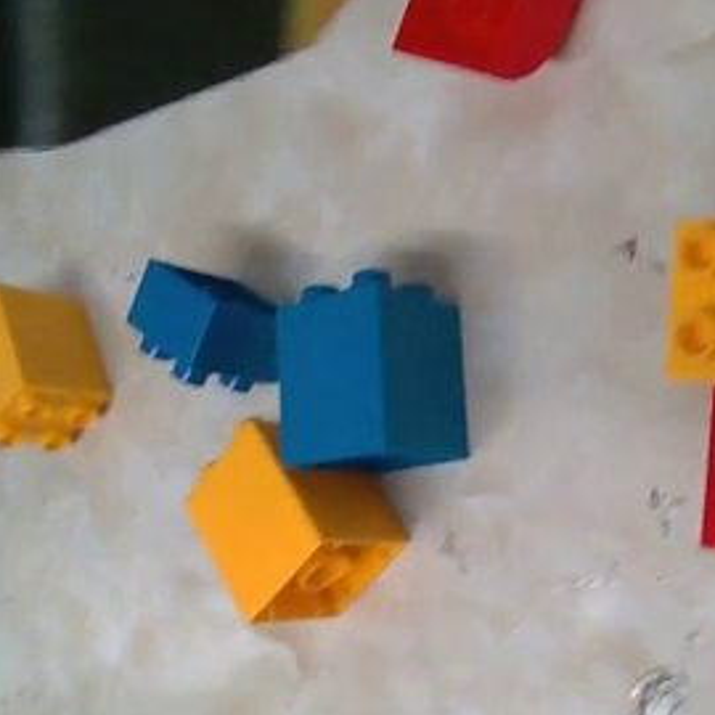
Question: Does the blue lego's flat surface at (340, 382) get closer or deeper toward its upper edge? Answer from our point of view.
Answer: deeper

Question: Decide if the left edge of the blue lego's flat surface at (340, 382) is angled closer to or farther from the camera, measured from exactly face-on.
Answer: farther from the camera

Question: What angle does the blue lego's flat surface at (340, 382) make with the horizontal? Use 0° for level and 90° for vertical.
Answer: 1 degree

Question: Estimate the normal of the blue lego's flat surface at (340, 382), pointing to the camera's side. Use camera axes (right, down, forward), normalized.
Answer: [-0.65, -0.14, -0.74]

